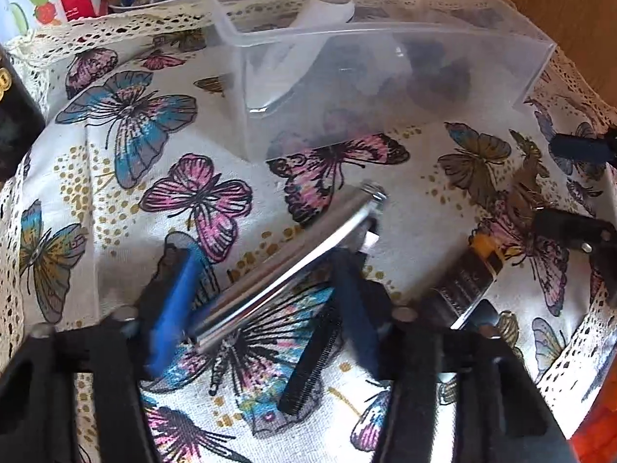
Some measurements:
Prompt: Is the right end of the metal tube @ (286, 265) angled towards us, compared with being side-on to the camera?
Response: no

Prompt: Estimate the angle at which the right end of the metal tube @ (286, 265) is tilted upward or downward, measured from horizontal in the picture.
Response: 39 degrees up

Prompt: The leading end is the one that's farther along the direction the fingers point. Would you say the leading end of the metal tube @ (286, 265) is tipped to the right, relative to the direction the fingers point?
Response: yes

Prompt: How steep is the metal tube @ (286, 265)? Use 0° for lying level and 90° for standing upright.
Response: 3 degrees

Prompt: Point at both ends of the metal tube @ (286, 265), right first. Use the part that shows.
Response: (378, 184) and (189, 339)

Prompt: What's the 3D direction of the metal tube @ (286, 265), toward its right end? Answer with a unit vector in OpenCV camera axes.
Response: [0.72, -0.60, 0.33]

